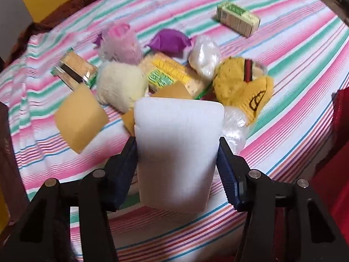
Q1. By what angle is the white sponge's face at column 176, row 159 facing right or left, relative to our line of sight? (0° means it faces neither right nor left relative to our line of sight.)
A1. left by 7°

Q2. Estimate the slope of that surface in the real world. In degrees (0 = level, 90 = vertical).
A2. 40°

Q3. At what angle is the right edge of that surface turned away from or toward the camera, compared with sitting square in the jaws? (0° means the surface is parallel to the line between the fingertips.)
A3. toward the camera by 6°

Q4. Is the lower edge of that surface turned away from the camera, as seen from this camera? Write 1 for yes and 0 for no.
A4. 1

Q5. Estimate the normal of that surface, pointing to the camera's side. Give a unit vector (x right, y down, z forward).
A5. x=-0.12, y=0.40, z=-0.91

